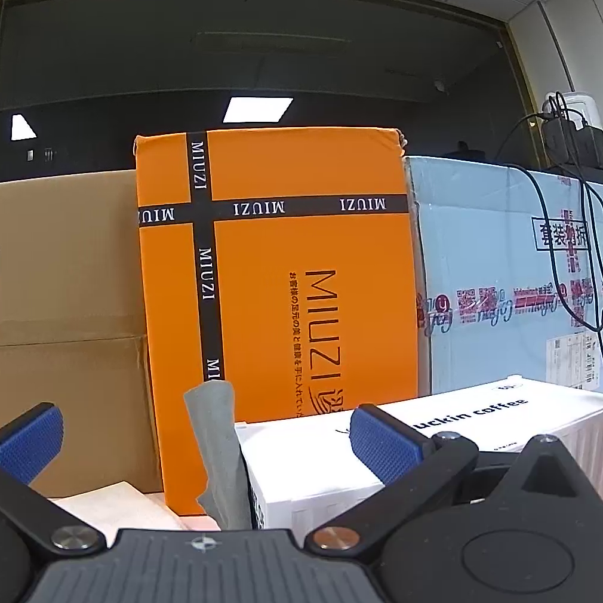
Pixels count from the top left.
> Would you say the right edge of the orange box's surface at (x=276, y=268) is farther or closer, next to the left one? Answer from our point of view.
farther
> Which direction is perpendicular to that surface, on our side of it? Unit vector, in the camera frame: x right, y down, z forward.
[0.21, 0.04, -0.98]
